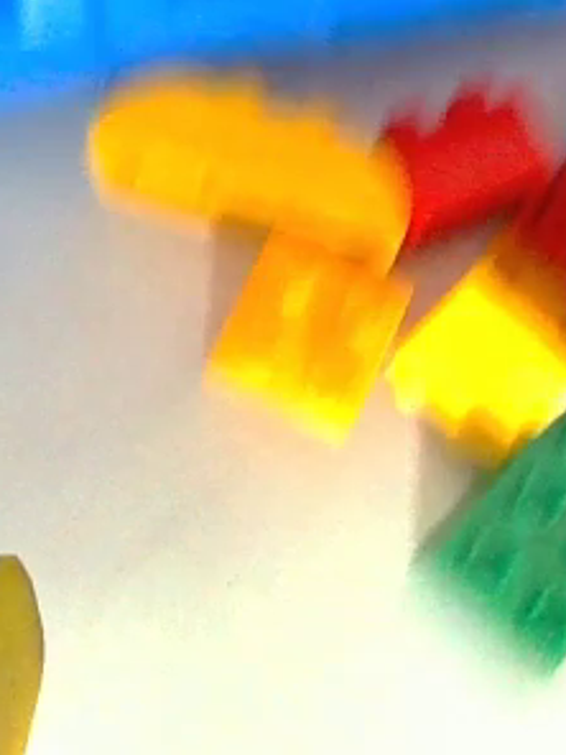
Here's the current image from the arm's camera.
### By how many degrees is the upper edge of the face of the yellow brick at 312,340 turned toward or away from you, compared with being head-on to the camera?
3 degrees away

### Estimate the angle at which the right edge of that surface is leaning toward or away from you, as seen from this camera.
4 degrees away

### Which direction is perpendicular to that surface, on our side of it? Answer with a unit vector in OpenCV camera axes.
[0.04, -0.01, -1.00]

